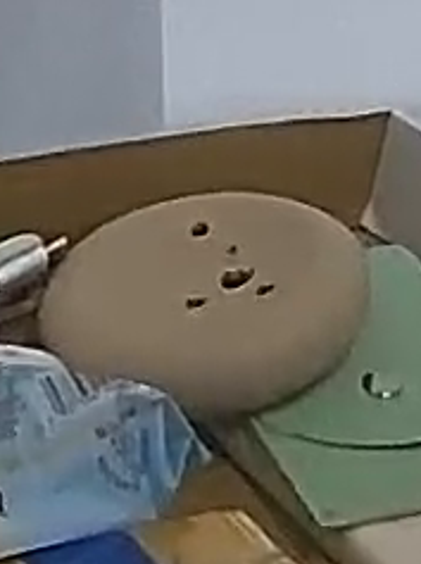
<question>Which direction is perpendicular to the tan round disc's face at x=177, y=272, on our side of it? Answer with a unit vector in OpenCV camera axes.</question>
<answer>(-0.10, -0.81, -0.58)</answer>
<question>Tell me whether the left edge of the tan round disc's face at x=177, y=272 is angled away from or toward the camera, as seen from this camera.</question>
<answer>away from the camera</answer>
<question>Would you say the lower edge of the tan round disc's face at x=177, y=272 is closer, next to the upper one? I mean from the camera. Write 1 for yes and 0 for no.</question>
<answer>1</answer>
